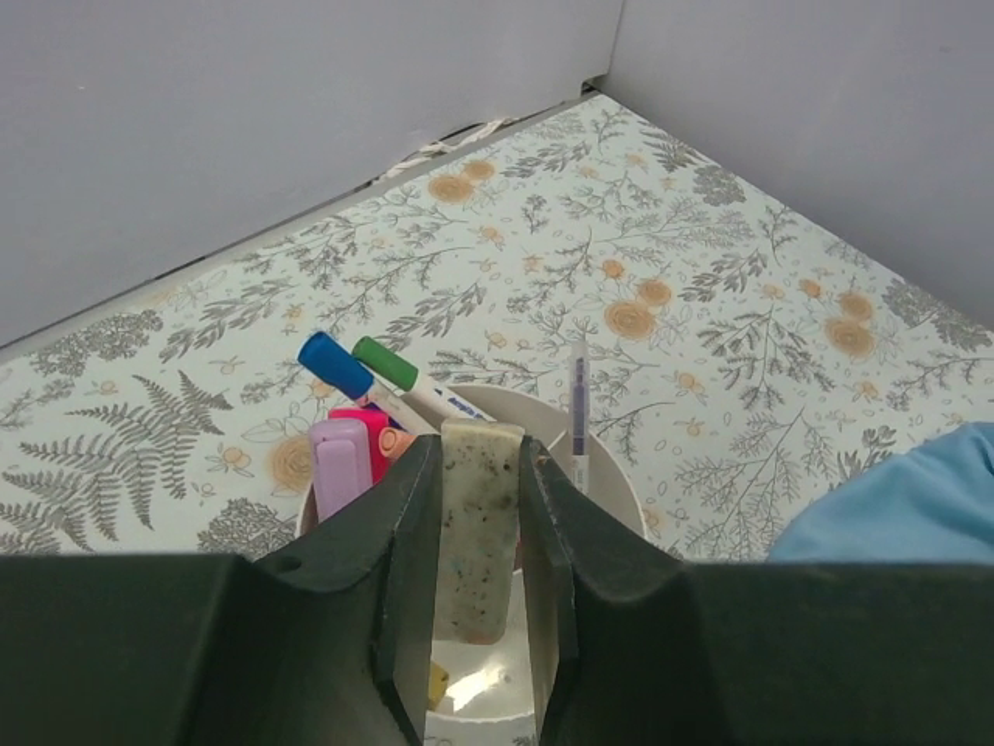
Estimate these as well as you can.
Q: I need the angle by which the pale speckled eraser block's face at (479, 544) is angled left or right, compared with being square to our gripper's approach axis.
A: Left by 10 degrees.
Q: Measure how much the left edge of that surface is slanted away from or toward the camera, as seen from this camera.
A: Away from the camera by 10 degrees.
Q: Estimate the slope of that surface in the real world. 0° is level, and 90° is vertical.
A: 50 degrees.
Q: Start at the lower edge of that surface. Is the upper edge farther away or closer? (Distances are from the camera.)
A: Closer.
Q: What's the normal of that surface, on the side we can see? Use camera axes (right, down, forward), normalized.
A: [-0.12, 0.19, -0.97]
